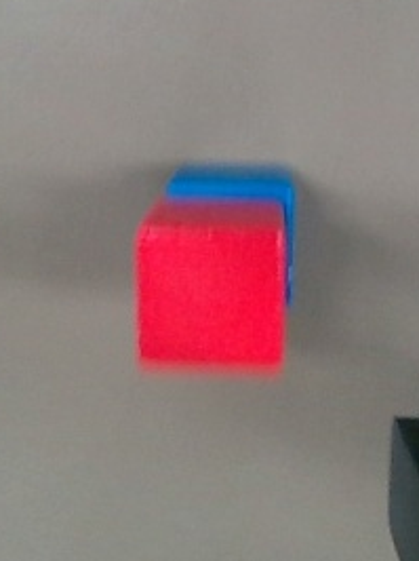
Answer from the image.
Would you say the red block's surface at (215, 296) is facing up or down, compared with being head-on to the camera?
Down
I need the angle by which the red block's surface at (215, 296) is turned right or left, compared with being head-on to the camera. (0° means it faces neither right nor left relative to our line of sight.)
4 degrees left
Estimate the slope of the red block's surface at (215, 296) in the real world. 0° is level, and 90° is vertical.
3 degrees
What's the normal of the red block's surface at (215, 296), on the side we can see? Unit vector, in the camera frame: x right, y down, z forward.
(-0.08, 0.35, -0.93)
